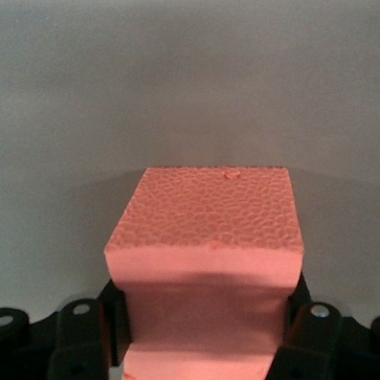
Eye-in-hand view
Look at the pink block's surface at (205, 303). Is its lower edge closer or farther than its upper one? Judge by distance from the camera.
farther

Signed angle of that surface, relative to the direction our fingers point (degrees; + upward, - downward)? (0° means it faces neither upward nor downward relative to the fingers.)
-18

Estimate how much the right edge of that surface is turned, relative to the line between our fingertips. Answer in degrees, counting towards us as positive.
0

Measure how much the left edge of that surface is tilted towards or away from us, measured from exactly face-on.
5° away

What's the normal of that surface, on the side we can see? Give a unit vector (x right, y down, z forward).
x=-0.10, y=0.51, z=-0.85

